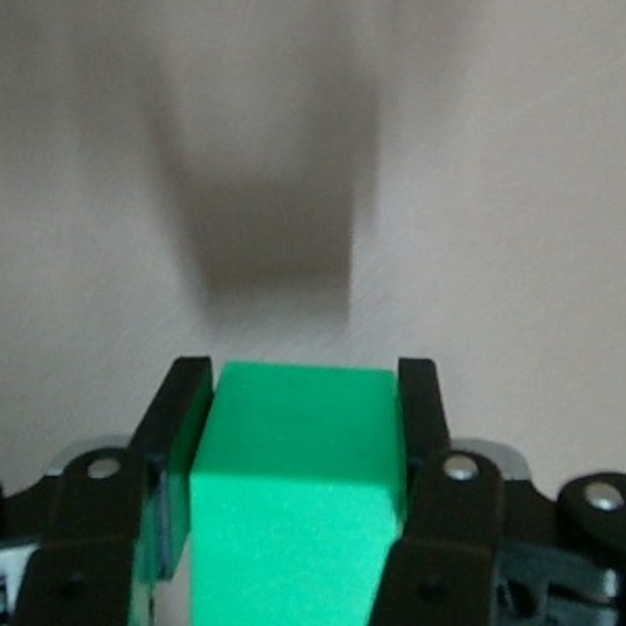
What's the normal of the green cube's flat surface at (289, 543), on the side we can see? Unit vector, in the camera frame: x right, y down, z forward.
[-0.04, 0.40, -0.91]

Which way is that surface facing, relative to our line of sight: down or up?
Down.

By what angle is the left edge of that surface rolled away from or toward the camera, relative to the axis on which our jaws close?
0 degrees.

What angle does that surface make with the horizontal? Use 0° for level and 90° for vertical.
9 degrees.

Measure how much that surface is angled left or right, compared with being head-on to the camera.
Left by 5 degrees.

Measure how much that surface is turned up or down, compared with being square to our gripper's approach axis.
Down by 6 degrees.

